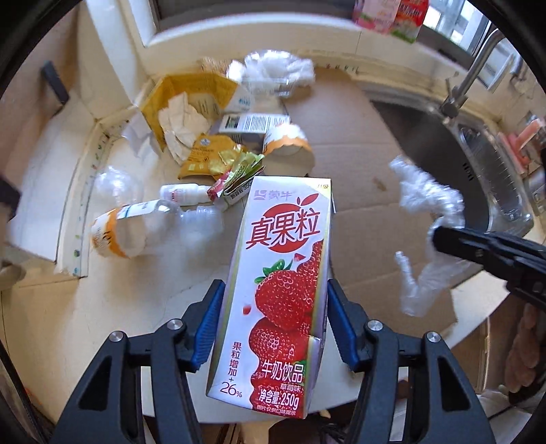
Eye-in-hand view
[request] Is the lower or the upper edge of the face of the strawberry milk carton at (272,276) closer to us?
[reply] lower
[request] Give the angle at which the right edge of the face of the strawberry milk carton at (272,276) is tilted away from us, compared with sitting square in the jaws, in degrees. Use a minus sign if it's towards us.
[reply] -8
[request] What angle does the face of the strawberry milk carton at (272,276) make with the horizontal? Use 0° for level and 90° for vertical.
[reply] 10°
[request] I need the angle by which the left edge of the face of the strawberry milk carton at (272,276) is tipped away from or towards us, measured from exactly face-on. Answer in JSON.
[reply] {"direction": "away", "degrees": 7}
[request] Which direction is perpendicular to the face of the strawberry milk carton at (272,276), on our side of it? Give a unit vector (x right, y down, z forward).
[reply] (-0.11, -0.49, -0.86)
